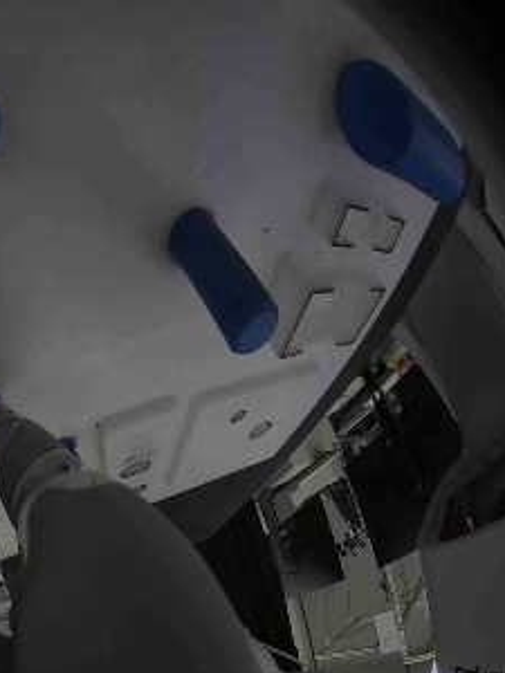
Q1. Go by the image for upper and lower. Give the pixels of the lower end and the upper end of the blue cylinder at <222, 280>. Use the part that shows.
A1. <262, 343> and <176, 221>

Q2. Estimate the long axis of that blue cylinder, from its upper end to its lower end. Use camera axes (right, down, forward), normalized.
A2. (0.55, 0.75, -0.38)

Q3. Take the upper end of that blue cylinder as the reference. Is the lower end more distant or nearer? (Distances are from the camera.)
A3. Nearer.

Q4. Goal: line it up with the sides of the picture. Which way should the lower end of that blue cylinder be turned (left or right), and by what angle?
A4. Turn it 35 deg left.

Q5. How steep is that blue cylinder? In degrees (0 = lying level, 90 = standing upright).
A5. 84 deg.

